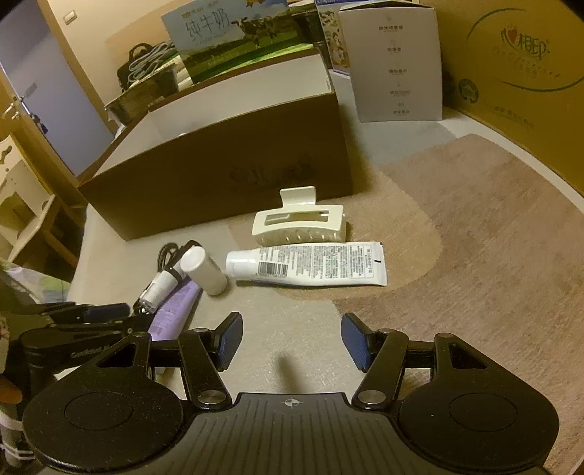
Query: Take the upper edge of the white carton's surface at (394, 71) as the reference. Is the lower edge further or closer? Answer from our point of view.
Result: further
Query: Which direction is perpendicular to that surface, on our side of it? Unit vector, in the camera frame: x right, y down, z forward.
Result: (-0.19, 0.77, -0.61)
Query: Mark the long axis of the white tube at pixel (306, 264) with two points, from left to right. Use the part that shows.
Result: (225, 265) and (387, 264)
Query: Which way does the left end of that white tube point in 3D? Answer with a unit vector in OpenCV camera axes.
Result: (-1.00, 0.01, 0.09)
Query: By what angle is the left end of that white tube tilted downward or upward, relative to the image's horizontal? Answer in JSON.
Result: {"direction": "none", "degrees": 0}
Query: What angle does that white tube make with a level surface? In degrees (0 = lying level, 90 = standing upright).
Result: 11 degrees
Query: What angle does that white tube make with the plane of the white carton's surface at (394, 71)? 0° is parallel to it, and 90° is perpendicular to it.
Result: 8 degrees
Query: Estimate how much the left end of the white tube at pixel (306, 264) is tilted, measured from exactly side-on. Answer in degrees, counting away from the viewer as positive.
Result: 2
